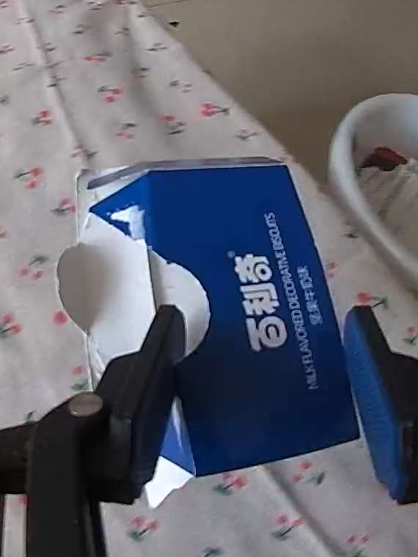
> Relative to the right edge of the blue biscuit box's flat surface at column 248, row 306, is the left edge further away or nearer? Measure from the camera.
nearer
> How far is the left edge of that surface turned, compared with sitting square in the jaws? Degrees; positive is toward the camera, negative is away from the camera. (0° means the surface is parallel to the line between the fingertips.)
14
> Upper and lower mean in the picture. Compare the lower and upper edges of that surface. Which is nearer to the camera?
the lower edge
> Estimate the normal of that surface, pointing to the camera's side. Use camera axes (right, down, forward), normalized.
(0.14, -0.35, -0.92)
